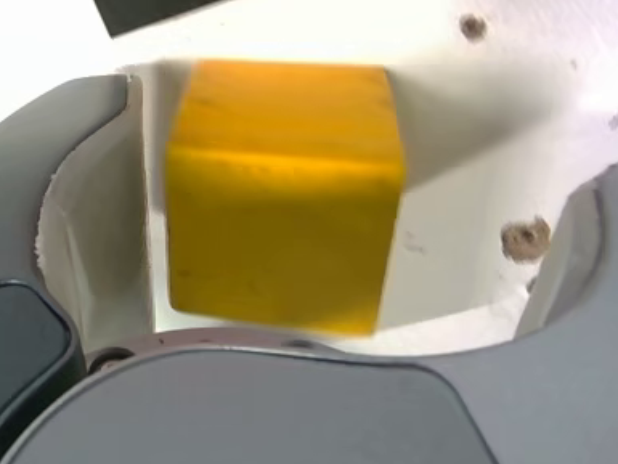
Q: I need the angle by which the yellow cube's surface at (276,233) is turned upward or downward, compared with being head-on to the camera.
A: Down by 35°
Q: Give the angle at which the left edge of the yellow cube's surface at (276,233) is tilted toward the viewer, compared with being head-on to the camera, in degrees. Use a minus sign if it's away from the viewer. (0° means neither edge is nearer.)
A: -5
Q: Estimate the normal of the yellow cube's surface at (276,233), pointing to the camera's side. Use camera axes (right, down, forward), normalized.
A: x=-0.02, y=0.57, z=-0.82
